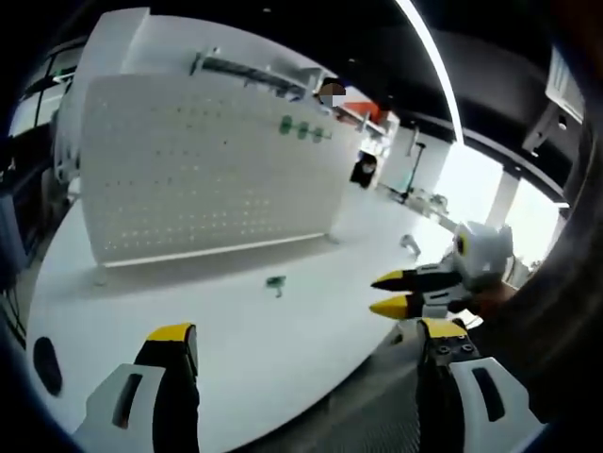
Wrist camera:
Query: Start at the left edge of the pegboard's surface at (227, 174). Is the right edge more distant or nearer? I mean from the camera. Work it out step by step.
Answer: Normal (right, down, forward): [0.61, 0.48, -0.63]
Result: more distant
